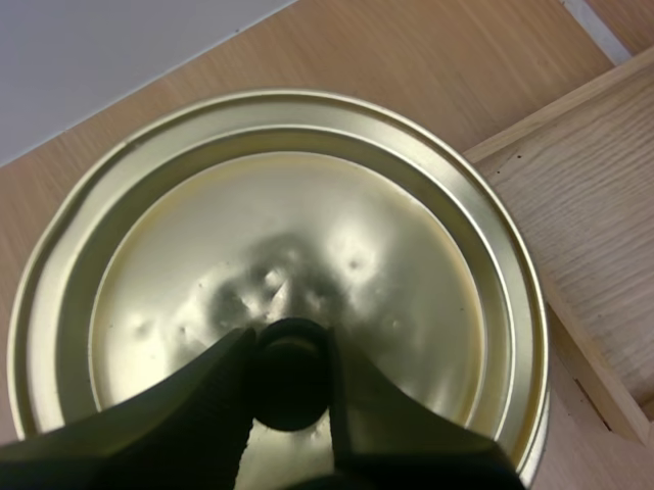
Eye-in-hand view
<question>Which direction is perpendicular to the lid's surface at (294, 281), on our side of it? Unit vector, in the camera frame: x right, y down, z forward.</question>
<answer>x=0.02, y=-0.06, z=-1.00</answer>
